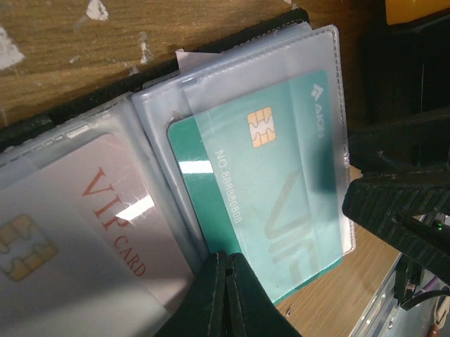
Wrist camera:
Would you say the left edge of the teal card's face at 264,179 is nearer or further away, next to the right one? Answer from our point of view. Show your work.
Normal (right, down, forward): (0.45, 0.31, -0.84)
Result: Nearer
